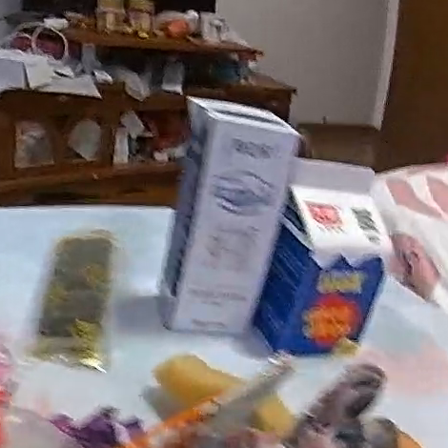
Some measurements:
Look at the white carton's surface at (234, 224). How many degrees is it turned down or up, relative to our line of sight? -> Down by 27 degrees
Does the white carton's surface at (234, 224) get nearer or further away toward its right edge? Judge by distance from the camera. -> Further away
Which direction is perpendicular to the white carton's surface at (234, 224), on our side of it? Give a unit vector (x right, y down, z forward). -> (0.33, 0.42, -0.84)
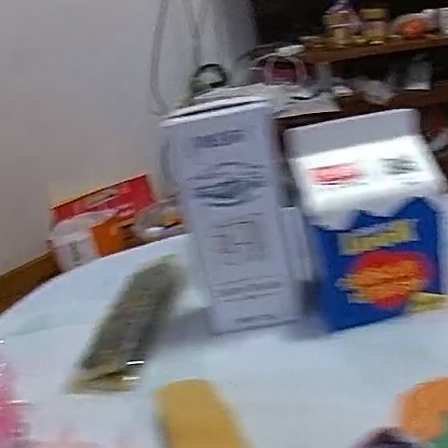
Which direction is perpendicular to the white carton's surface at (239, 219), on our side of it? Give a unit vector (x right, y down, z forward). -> (-0.04, 0.37, -0.93)
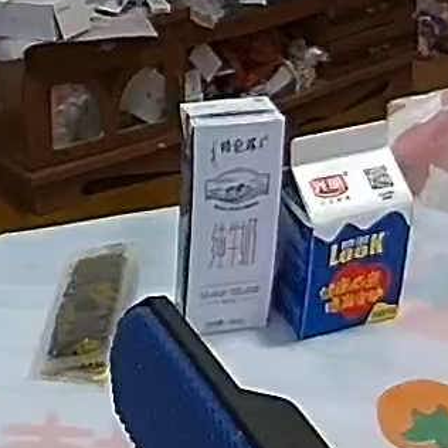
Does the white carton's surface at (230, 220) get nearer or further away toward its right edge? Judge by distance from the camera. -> Further away
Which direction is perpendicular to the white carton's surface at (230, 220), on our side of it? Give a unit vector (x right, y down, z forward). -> (0.23, 0.42, -0.88)
